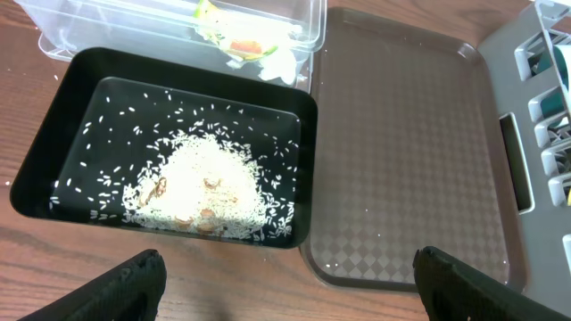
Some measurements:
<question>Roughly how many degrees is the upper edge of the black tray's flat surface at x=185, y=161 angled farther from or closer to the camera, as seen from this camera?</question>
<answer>farther from the camera by 21 degrees</answer>
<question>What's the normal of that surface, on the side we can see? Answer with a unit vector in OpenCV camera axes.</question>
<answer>[0.21, -0.36, -0.91]</answer>
